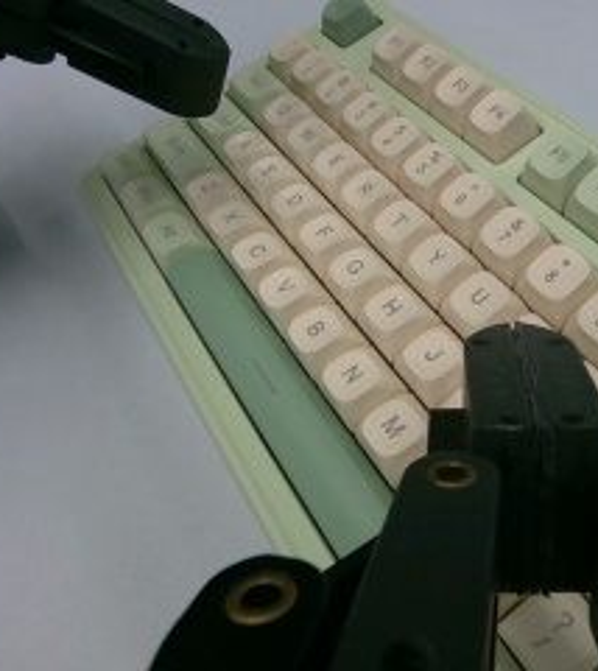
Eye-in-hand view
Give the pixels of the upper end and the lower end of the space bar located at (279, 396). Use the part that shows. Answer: (180, 252) and (374, 533)
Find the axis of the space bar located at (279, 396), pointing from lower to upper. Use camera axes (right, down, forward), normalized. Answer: [-0.46, -0.62, 0.64]
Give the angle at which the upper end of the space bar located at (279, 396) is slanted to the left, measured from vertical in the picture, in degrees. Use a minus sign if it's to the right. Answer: 35
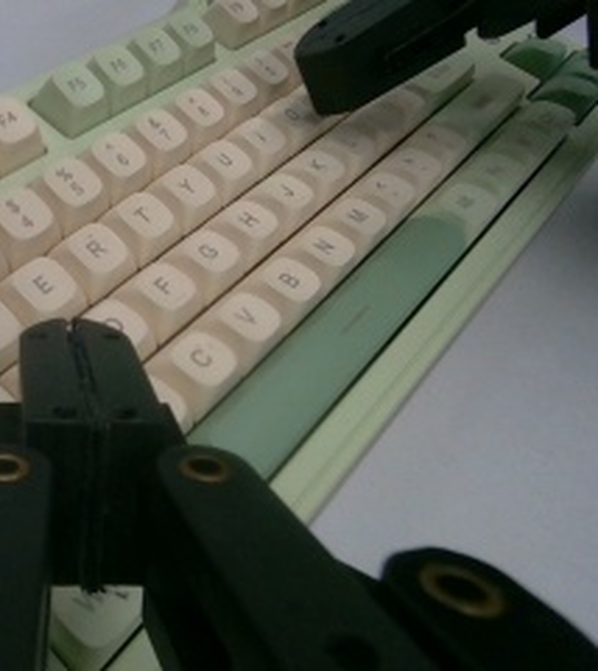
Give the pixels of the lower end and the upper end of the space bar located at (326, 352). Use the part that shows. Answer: (220, 467) and (448, 220)
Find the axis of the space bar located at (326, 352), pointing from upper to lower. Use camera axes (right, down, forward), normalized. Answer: [-0.47, 0.53, -0.70]
